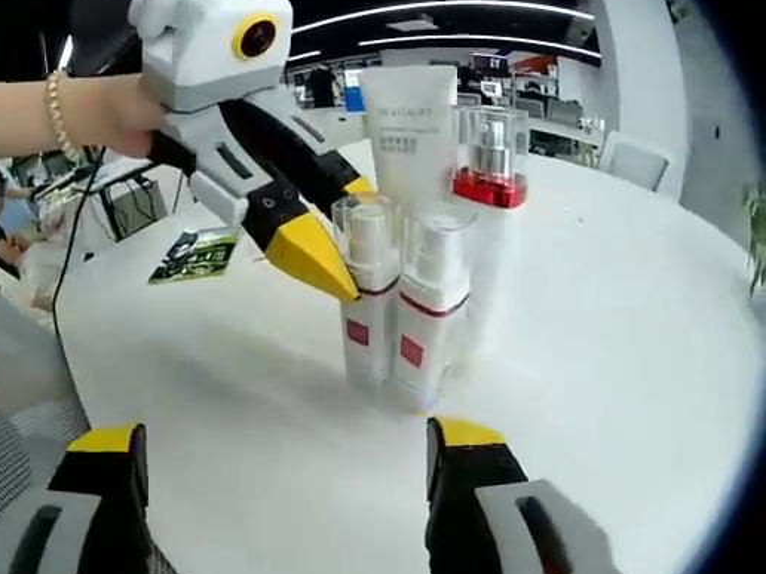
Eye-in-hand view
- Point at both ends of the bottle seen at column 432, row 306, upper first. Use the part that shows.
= column 439, row 203 and column 414, row 407
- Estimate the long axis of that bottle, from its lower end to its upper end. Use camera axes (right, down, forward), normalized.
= (0.02, -0.88, -0.47)
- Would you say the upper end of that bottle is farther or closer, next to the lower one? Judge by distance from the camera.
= Closer
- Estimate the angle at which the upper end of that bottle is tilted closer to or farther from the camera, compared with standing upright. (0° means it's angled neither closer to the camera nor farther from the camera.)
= 7 deg farther from the camera
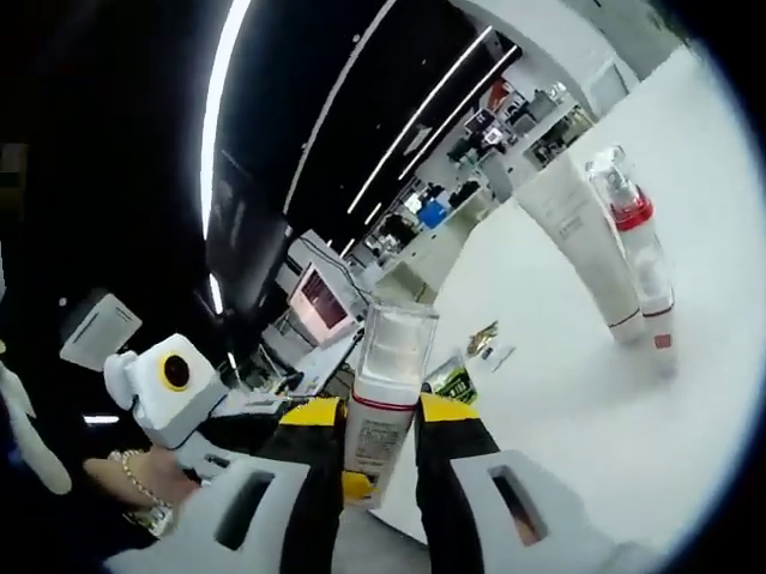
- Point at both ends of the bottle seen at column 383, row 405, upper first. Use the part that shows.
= column 400, row 301 and column 363, row 506
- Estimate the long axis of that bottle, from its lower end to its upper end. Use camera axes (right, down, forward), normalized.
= (0.14, -0.99, -0.02)
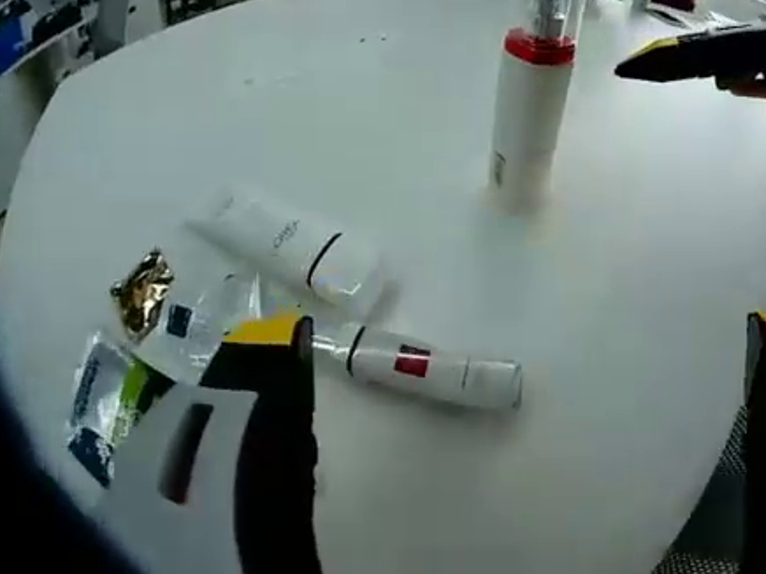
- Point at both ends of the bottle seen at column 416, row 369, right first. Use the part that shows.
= column 521, row 393 and column 315, row 332
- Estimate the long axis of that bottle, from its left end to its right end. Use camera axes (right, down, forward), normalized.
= (0.92, 0.27, -0.30)
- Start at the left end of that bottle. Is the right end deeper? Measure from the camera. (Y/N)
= N
